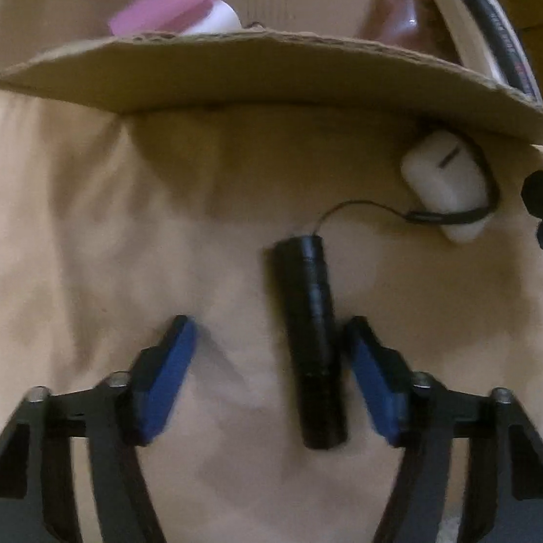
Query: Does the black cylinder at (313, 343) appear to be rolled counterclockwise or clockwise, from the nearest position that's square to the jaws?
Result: Counterclockwise.
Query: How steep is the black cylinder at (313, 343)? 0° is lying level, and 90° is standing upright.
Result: 2°.
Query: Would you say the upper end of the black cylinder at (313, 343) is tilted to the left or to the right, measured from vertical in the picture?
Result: To the left.
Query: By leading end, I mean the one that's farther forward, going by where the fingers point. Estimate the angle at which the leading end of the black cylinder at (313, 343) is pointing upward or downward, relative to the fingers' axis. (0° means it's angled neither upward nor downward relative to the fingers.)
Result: 71° upward.
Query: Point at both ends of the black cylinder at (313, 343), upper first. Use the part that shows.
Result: (296, 237) and (326, 449)
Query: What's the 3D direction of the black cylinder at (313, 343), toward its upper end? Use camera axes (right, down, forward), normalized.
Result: [-0.16, -0.99, -0.03]
